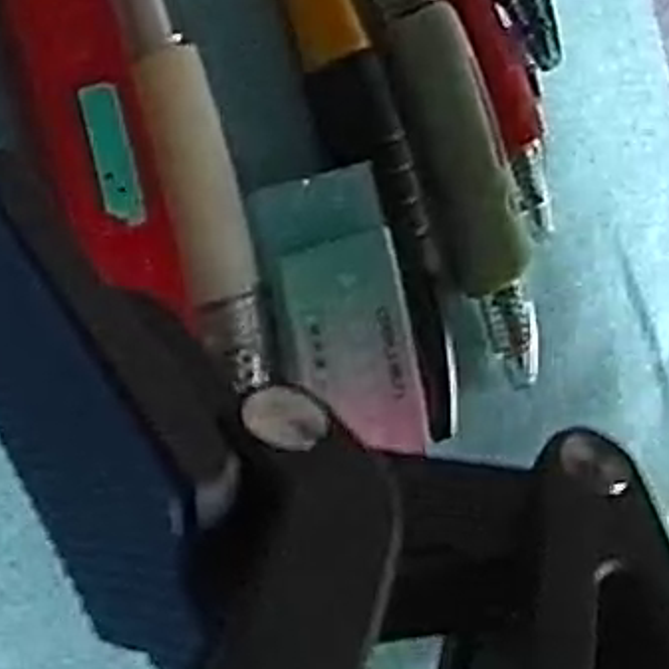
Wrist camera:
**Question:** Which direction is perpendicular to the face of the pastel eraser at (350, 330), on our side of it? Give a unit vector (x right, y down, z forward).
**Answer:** (0.60, -0.19, -0.78)

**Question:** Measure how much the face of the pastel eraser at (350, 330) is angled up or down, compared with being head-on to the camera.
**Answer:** Up by 14°

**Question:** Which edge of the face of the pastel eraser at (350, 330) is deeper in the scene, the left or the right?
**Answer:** The right edge

